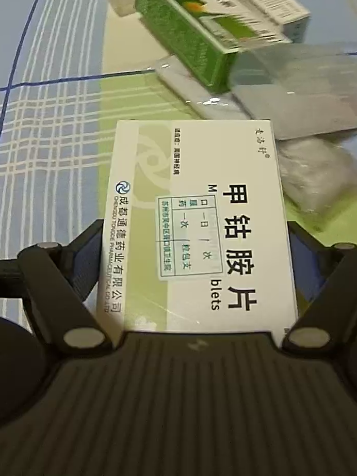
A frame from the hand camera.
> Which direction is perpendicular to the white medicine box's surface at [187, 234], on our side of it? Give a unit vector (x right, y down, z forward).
(-0.05, -0.38, -0.92)
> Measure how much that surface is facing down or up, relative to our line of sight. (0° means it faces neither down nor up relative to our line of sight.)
up by 23 deg
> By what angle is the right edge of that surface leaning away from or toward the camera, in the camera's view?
toward the camera by 2 deg
